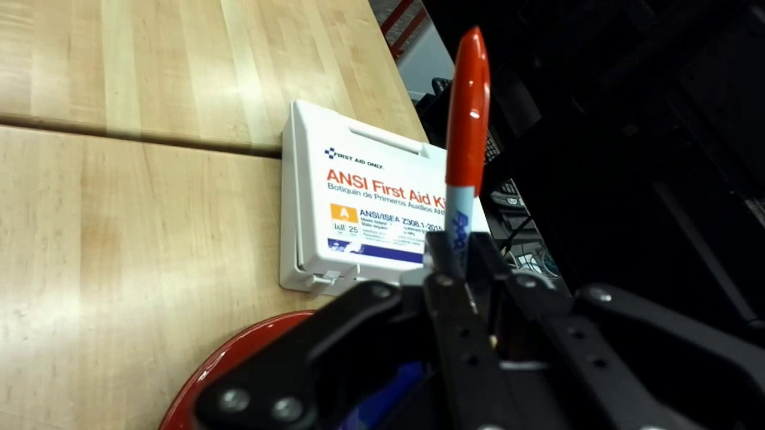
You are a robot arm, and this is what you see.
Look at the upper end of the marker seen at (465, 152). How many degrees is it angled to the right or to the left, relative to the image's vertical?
to the right by 6 degrees
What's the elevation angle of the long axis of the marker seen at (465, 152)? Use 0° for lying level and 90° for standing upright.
38 degrees
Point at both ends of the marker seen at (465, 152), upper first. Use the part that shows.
(477, 27) and (454, 268)
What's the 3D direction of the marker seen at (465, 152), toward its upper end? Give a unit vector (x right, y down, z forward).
x=0.08, y=-0.99, z=-0.11
